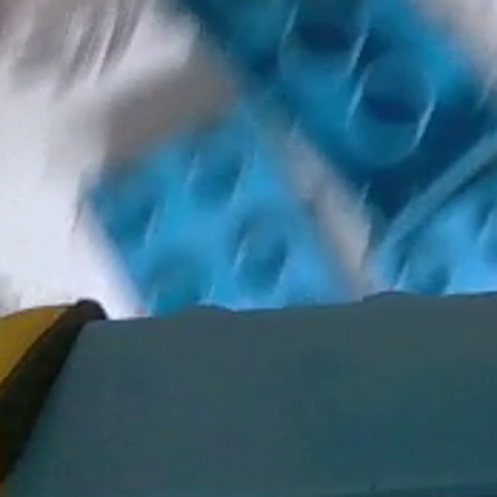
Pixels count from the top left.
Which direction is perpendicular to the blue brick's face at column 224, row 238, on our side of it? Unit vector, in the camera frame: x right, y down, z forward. (-0.10, 0.29, -0.95)
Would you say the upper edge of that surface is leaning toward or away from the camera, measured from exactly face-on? toward
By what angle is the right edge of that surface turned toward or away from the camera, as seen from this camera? 7° toward
